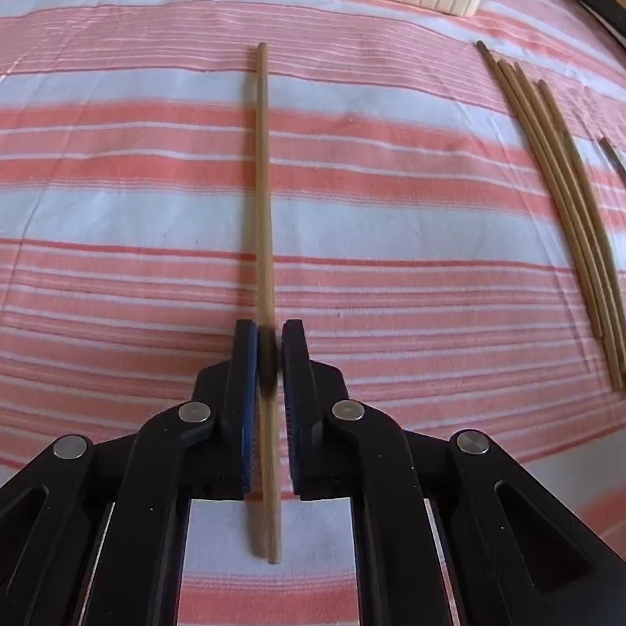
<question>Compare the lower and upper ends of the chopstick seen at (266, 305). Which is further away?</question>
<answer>upper</answer>
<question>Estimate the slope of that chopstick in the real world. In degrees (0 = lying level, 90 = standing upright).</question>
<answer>1°</answer>
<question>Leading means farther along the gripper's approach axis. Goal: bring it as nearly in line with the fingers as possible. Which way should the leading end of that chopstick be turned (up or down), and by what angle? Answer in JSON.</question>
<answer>{"turn": "down", "degrees": 42}</answer>
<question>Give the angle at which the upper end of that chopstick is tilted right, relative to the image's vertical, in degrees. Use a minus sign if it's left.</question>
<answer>-1</answer>
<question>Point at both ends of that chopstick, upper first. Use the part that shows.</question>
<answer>(259, 43) and (272, 563)</answer>
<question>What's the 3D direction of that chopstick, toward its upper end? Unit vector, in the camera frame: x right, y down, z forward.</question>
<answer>[-0.07, -0.93, 0.35]</answer>
